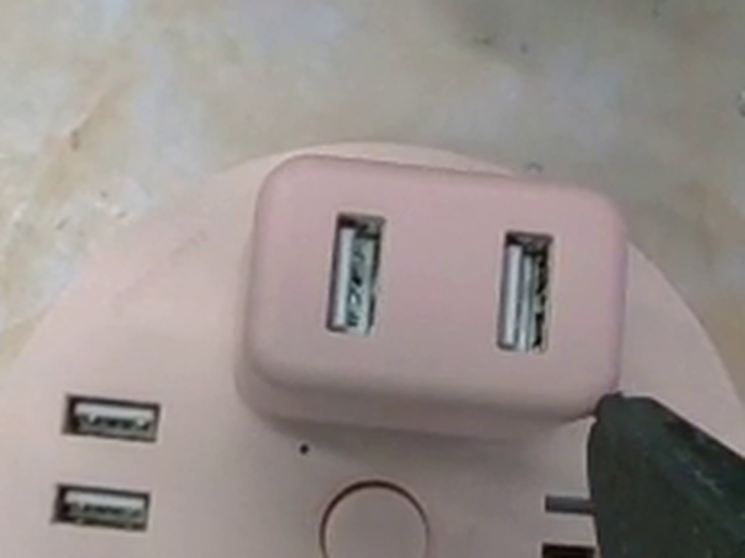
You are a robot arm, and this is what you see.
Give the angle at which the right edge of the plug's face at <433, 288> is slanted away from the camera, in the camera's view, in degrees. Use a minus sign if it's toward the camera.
8
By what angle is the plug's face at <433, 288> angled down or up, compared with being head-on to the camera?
Up by 8 deg
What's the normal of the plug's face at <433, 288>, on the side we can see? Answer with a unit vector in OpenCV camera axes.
(0.09, -0.15, -0.98)
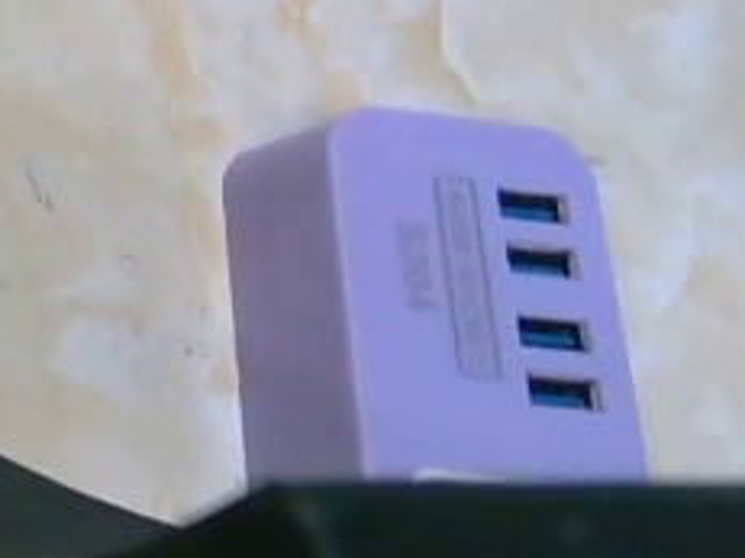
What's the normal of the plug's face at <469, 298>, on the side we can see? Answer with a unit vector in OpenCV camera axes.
(0.59, -0.21, -0.78)
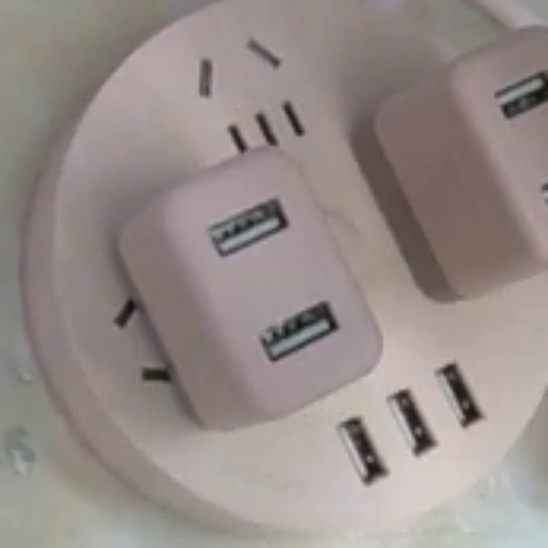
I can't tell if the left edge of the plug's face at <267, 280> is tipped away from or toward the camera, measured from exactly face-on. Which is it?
Toward
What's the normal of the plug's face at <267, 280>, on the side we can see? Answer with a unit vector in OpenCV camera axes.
(0.20, -0.09, -0.98)
